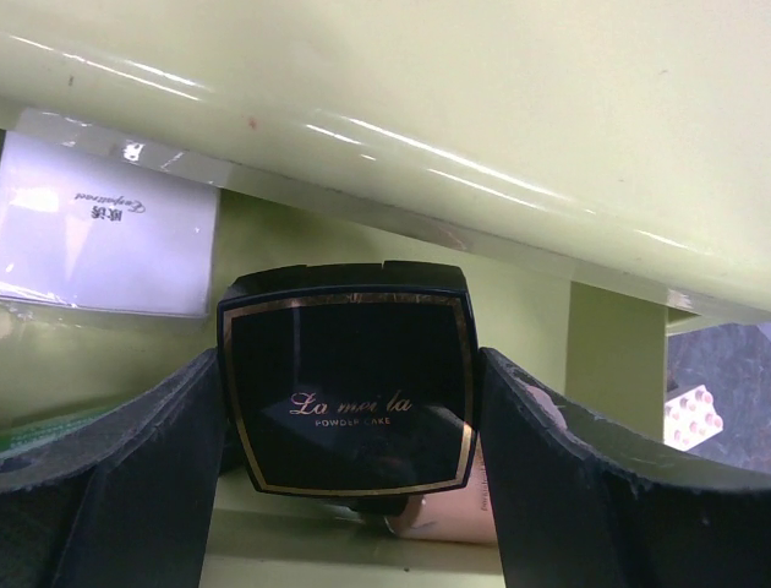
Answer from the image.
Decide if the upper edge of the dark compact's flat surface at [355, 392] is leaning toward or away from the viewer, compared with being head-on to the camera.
toward the viewer
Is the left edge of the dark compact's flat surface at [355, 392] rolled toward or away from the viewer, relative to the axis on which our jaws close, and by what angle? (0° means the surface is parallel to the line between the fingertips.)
2 degrees toward the viewer
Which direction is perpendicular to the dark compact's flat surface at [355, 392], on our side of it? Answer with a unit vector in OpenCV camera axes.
(0.08, 0.23, -0.97)
